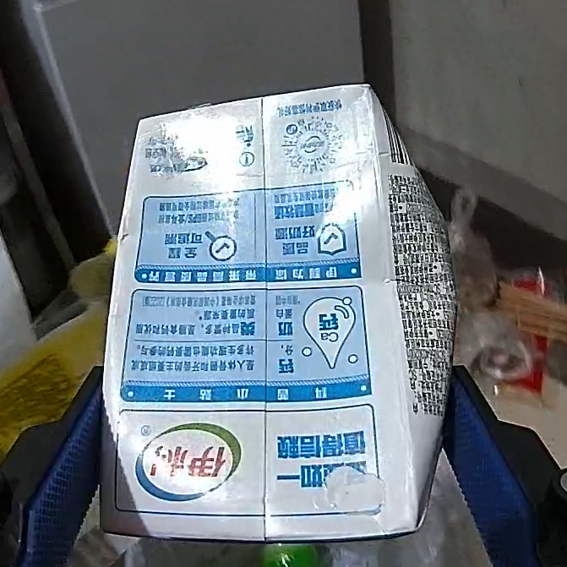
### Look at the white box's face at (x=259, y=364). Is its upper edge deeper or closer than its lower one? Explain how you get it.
Normal (right, down, forward): (-0.11, -0.41, -0.90)
Result: deeper

